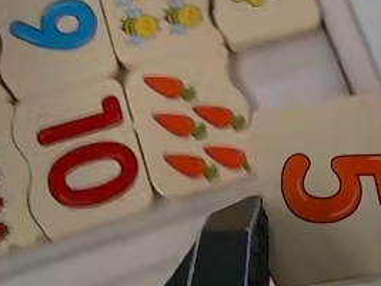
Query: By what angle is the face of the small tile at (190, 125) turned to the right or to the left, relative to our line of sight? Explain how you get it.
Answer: Normal (right, down, forward): x=-0.03, y=-0.32, z=-0.95
Result: 2 degrees to the left.
